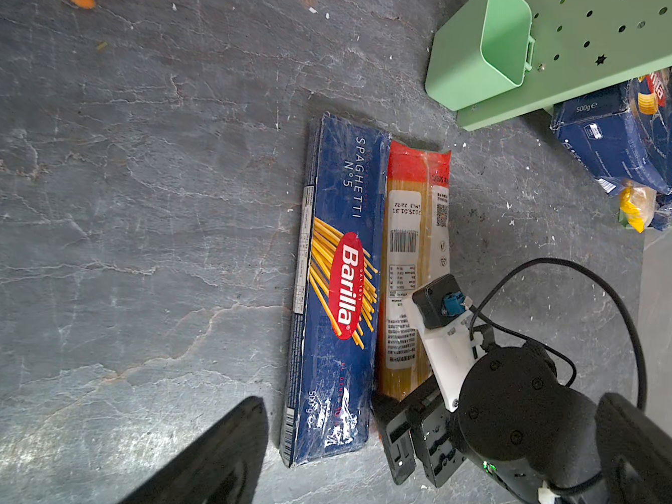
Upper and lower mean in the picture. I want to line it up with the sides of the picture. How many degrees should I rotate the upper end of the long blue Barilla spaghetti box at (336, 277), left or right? Turn it left by 4°
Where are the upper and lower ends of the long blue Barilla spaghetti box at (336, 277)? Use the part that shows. (348, 116) and (323, 463)
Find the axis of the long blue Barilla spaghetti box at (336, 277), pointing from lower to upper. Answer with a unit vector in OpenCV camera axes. [0.06, -1.00, 0.01]
